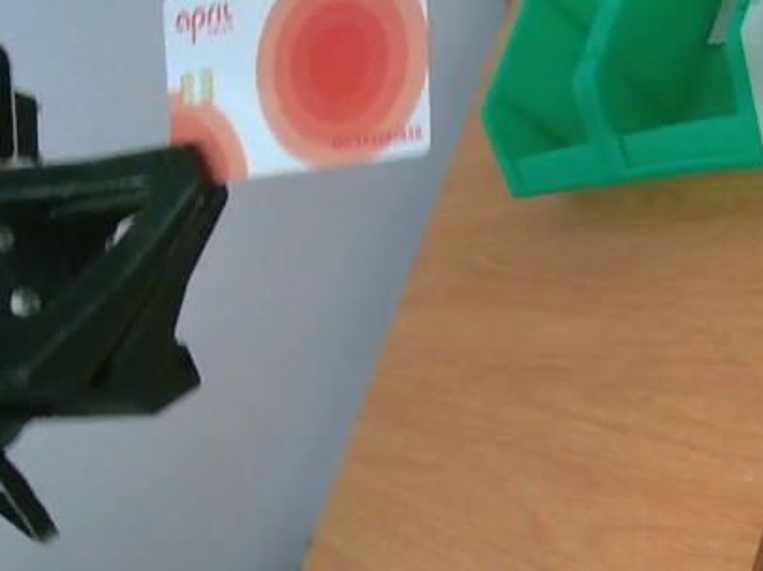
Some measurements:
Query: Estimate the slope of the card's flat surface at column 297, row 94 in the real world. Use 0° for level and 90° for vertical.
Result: 38 degrees.
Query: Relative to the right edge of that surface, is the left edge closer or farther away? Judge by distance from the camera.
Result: Farther away.
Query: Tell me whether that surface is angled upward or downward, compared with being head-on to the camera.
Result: Up.
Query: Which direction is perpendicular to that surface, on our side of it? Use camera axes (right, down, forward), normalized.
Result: x=-0.52, y=-0.08, z=-0.85
